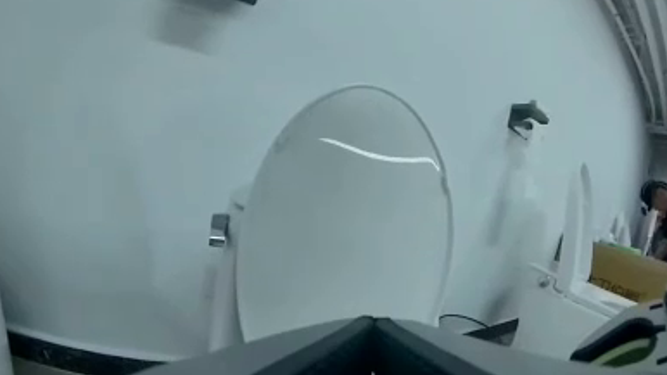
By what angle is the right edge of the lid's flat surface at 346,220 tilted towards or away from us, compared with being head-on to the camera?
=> 26° away from us
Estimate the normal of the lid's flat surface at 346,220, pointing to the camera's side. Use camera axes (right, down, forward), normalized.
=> (0.39, -0.03, -0.92)
